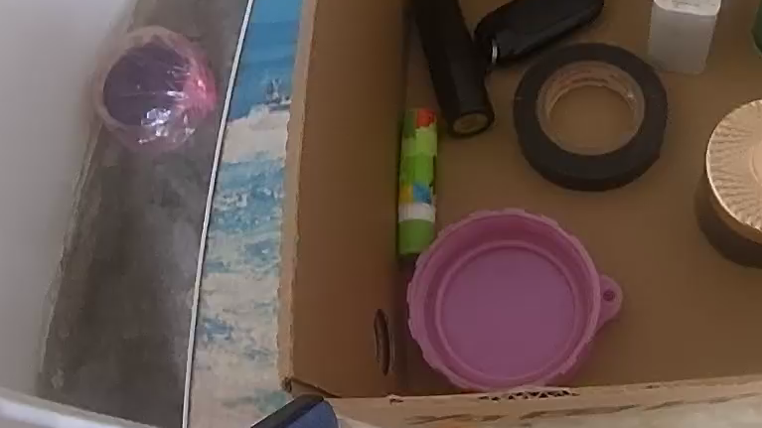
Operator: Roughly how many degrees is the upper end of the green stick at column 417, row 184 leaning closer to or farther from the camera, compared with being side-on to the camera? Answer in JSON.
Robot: {"direction": "farther", "degrees": 22}
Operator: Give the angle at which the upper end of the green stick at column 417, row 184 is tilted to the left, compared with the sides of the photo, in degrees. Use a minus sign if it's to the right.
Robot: -2
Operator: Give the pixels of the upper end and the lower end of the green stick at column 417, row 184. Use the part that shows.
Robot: column 420, row 108 and column 415, row 260
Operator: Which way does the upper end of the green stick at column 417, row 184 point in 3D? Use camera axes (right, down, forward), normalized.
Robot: x=0.04, y=-0.94, z=0.34
